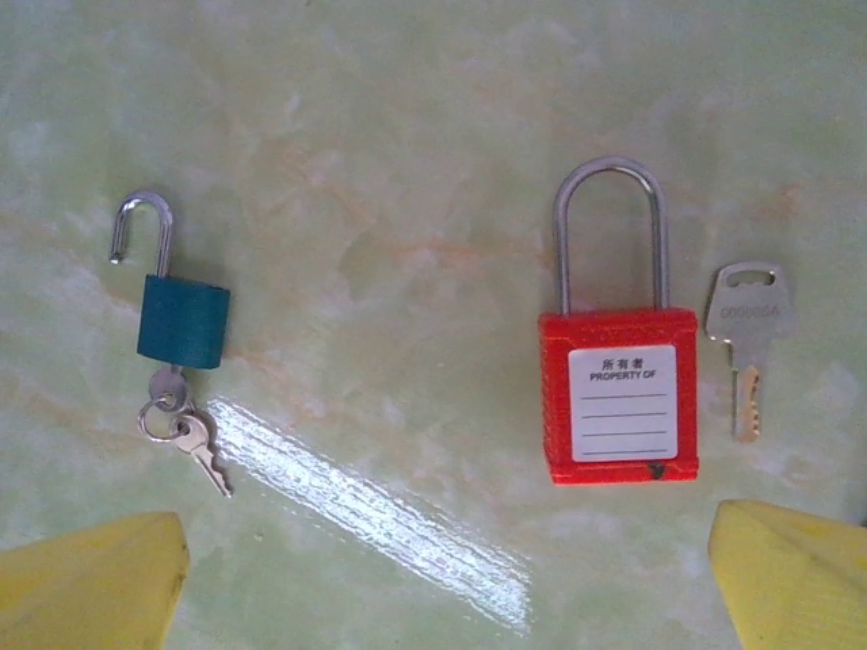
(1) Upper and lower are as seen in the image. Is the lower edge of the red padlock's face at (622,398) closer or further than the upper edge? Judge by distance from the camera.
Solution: further
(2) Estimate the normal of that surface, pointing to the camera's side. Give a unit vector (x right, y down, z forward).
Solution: (-0.09, 0.12, -0.99)
